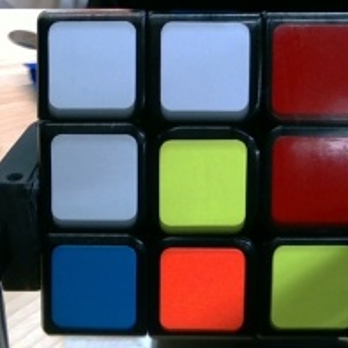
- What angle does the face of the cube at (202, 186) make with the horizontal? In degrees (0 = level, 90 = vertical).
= 65°
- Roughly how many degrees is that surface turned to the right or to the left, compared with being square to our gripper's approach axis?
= left by 5°
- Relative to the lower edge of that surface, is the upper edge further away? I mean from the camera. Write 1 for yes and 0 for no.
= 0
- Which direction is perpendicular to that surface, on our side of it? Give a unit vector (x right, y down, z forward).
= [-0.01, 0.20, -0.98]
